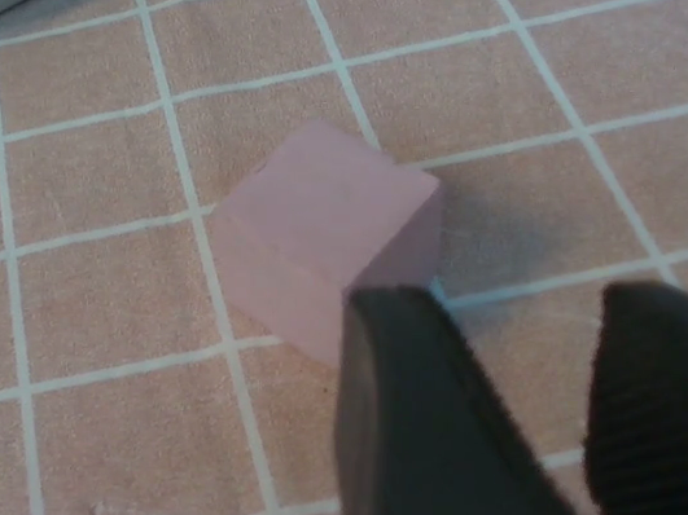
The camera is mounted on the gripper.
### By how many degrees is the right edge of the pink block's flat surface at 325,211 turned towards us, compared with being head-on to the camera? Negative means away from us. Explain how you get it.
Normal (right, down, forward): (-0.04, -0.59, -0.81)
Result: 4

